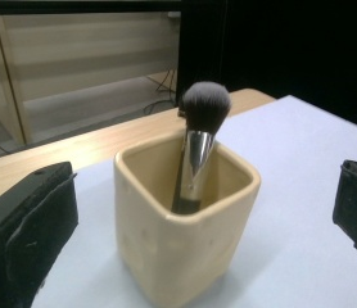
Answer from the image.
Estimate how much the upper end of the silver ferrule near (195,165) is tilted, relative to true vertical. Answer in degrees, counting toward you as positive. -33
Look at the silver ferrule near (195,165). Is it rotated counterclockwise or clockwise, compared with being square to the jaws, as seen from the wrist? CW.
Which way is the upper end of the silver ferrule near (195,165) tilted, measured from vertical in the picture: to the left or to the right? Right.
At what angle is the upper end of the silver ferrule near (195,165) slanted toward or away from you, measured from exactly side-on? 5° toward.
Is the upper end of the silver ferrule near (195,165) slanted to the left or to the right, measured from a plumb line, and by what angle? 2° left.
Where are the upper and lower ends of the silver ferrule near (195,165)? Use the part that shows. (200,131) and (189,199)
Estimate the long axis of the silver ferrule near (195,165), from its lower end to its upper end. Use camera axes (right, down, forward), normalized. [0.16, -0.99, -0.05]
